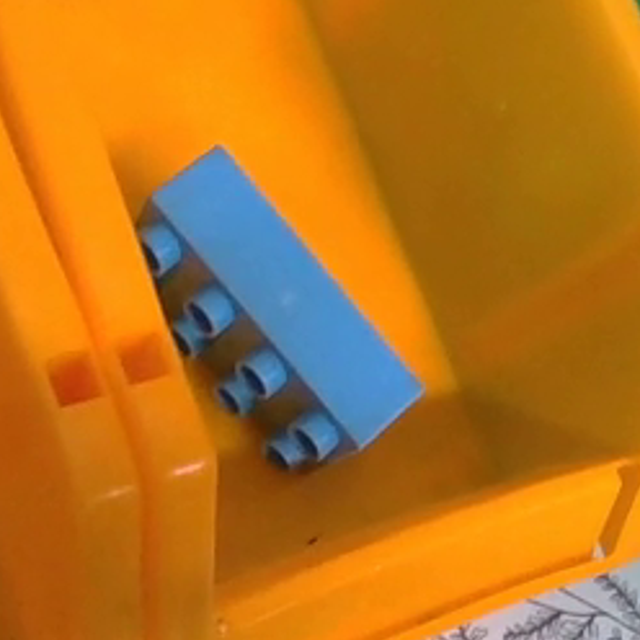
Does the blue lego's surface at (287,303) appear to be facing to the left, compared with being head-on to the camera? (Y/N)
N
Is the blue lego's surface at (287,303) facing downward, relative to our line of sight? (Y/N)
N
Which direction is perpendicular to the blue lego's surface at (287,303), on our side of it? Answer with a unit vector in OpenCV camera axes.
(0.39, -0.32, -0.86)
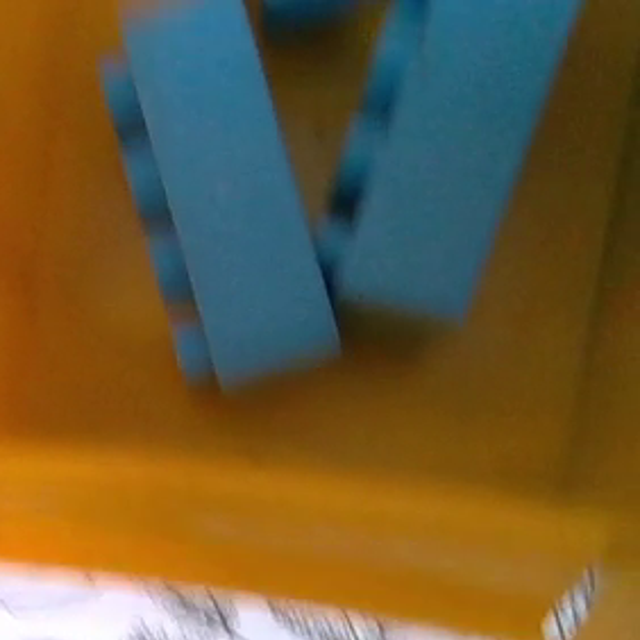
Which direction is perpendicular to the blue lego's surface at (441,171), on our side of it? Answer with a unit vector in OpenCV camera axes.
(0.04, -0.19, -0.98)
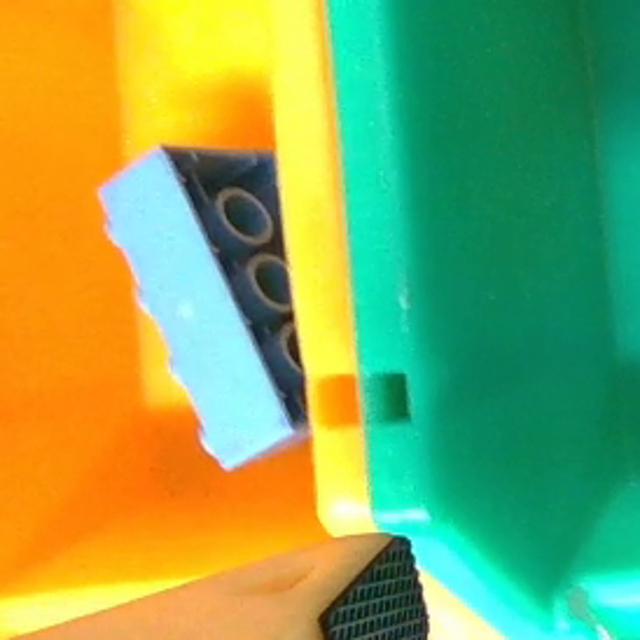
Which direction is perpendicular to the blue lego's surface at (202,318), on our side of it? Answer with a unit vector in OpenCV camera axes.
(-0.63, 0.12, -0.77)
